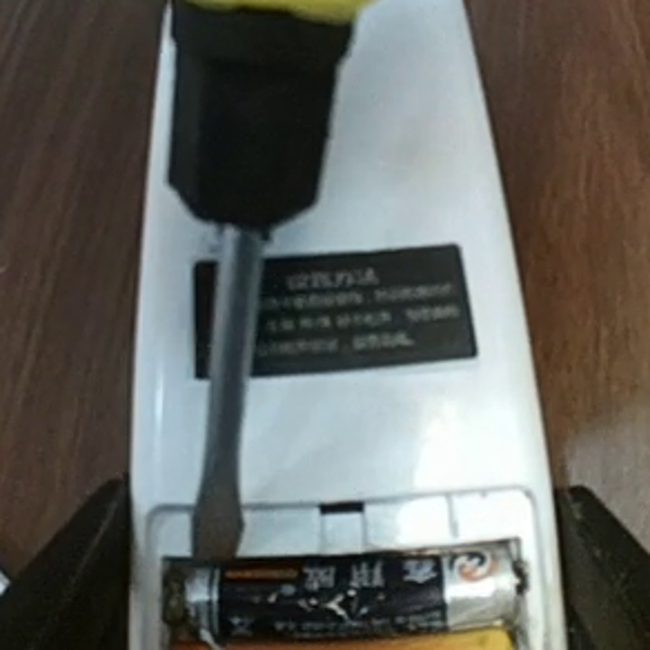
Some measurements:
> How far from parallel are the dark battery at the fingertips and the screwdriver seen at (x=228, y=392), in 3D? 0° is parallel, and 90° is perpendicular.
79°.
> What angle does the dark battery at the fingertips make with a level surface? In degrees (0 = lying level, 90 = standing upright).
14°.
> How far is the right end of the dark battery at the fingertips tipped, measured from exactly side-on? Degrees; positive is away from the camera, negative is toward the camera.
-2
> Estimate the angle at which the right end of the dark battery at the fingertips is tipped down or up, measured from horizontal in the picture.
Up by 1°.
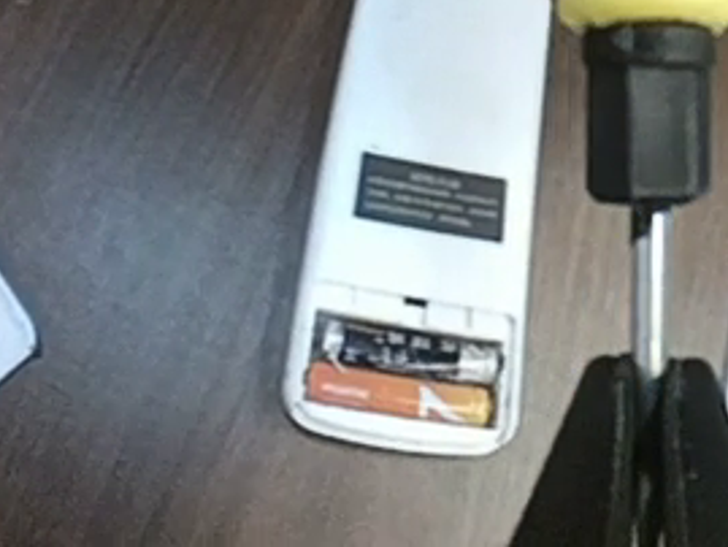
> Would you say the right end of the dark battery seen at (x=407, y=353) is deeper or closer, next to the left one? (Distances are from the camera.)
Deeper.
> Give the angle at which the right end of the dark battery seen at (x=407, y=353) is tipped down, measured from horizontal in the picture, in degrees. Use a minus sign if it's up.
9
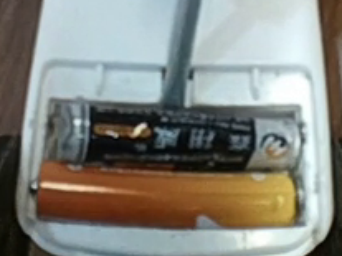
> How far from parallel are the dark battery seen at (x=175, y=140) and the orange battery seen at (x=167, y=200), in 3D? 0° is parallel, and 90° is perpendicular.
1°.
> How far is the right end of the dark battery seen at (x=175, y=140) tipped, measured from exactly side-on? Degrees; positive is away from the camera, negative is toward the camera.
4
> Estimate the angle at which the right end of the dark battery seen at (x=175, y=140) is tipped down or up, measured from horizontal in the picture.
Down by 3°.
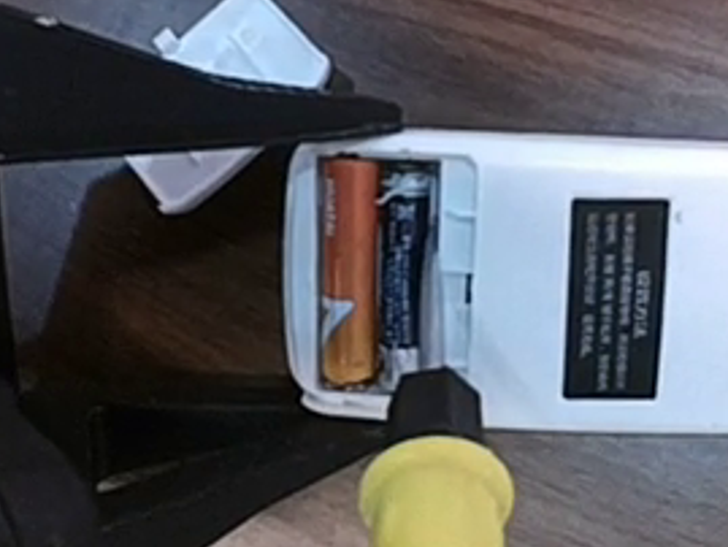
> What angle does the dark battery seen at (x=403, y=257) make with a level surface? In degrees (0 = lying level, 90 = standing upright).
19°.
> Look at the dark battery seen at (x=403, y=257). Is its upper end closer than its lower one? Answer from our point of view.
Yes.
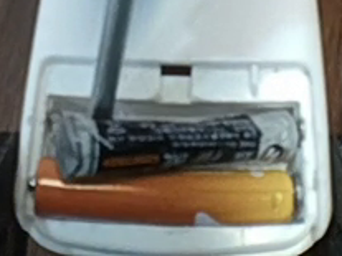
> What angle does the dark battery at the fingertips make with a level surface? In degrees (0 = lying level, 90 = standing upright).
27°.
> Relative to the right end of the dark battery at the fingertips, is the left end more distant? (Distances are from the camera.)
No.
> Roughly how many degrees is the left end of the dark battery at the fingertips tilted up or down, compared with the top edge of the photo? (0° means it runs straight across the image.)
Down by 5°.
